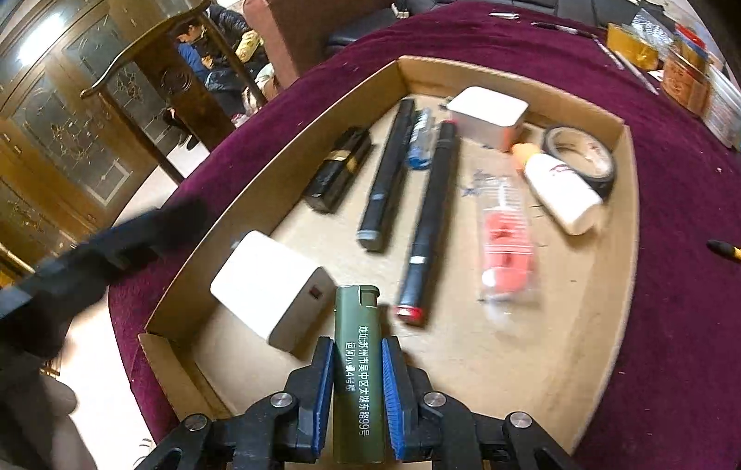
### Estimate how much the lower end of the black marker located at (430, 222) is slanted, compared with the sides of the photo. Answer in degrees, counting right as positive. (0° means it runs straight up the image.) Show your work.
Ends: lower (404, 322); upper (451, 121)
Result: -13

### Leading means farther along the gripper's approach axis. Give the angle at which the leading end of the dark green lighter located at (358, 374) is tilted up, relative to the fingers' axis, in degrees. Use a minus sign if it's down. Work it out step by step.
Ends: upper (359, 285); lower (356, 463)
Axis, lower to upper (right, down, forward): [-0.01, -0.78, 0.62]
Fingers: [-0.05, -0.13, 0.99]
Result: 44

